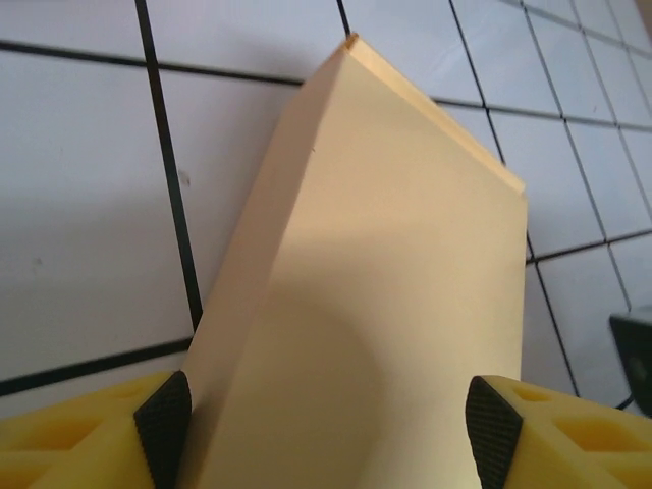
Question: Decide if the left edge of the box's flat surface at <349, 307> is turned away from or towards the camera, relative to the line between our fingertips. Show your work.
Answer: Normal (right, down, forward): (0.58, -0.21, -0.79)
Line between the fingertips: (1.00, 0.00, 0.00)
Result: towards

